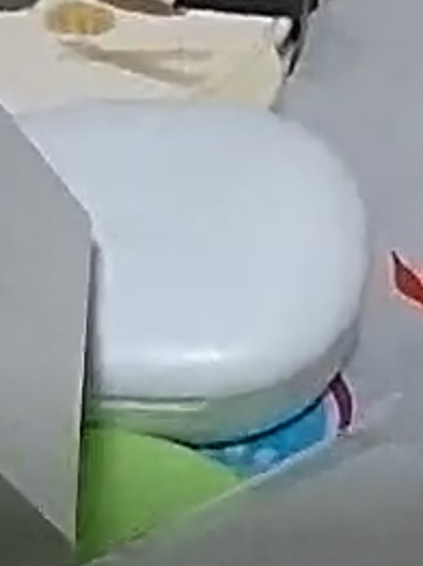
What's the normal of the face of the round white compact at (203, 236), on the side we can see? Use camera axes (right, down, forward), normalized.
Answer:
(-0.04, -0.62, -0.78)
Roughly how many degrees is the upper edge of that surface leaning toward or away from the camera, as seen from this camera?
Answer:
away by 41°
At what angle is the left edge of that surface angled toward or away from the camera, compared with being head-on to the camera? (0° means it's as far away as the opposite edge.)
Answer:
away by 4°
